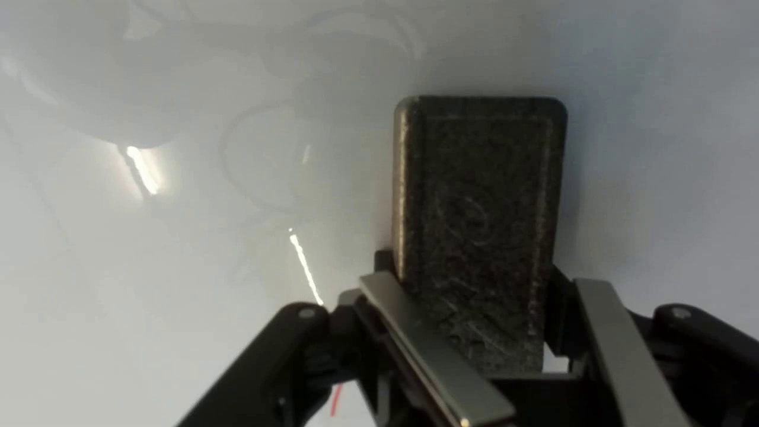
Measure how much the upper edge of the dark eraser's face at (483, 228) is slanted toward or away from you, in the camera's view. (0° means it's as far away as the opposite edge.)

toward by 15 degrees

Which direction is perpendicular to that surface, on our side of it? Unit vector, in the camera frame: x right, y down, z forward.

x=0.01, y=0.22, z=-0.98

